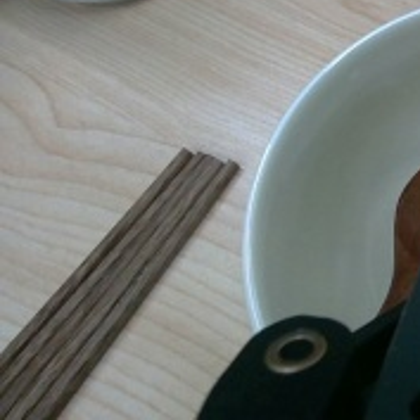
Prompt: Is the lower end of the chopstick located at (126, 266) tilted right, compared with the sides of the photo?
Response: nope

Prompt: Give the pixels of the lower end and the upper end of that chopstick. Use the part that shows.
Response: (2, 416) and (215, 152)

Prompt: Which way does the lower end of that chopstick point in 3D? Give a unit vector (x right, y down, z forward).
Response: [-0.55, 0.84, -0.05]

